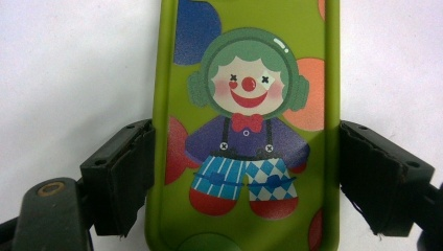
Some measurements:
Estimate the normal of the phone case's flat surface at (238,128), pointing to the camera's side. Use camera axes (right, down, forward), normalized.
(0.00, -0.10, -1.00)

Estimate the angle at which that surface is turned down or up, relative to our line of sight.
5 deg up

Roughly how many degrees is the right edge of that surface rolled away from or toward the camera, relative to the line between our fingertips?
0 deg

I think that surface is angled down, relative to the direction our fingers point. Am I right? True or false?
false

